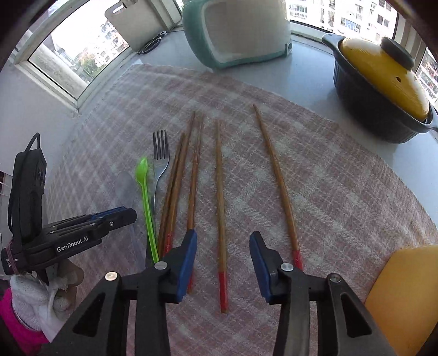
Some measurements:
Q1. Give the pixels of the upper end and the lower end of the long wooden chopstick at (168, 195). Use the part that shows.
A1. (183, 132) and (158, 258)

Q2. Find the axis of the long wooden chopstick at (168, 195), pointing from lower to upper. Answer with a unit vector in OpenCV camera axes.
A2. x=0.15, y=-0.95, z=0.28

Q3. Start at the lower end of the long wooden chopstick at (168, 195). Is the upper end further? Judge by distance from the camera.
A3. yep

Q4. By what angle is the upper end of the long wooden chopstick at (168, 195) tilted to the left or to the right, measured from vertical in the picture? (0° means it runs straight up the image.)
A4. to the right by 11°

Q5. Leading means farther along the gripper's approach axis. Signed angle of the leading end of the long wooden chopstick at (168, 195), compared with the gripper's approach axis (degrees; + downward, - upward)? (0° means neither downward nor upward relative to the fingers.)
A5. -63

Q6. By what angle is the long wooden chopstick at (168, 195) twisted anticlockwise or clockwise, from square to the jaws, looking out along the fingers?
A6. clockwise by 9°

